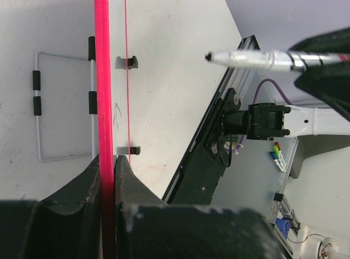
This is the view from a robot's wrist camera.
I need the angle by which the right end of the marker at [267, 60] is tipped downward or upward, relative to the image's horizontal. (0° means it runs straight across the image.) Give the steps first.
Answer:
Ends: right [349, 62]; left [205, 58]
Result: 2° down
